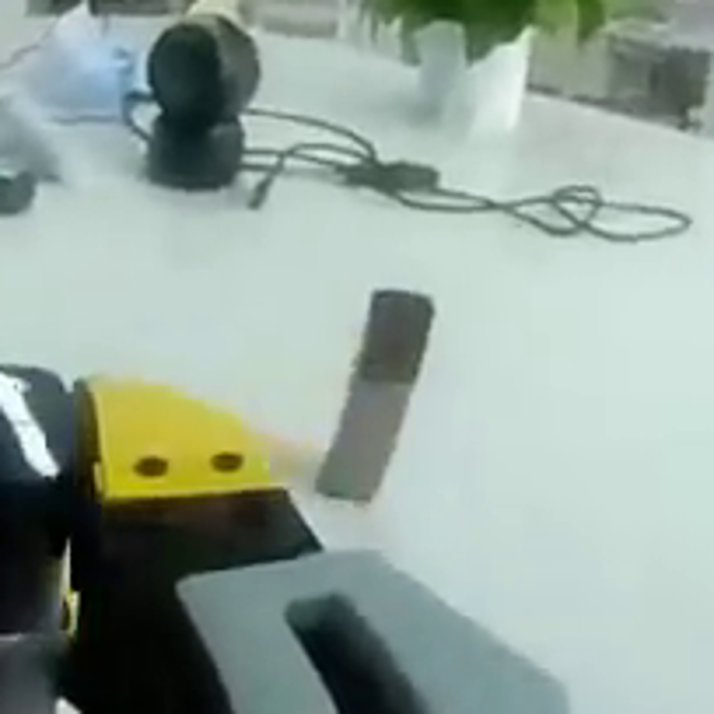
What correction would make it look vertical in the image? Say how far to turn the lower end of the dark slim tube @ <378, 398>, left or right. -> Turn it 18 deg right.
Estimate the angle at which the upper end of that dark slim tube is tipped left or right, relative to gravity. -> 1 deg left.
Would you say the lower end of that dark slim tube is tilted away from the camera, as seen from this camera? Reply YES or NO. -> YES
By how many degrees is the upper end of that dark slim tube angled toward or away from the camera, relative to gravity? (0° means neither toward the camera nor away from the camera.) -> 3 deg away.
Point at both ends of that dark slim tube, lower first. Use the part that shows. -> <342, 501> and <408, 292>
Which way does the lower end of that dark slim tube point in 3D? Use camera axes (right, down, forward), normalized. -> x=-0.20, y=0.87, z=0.44
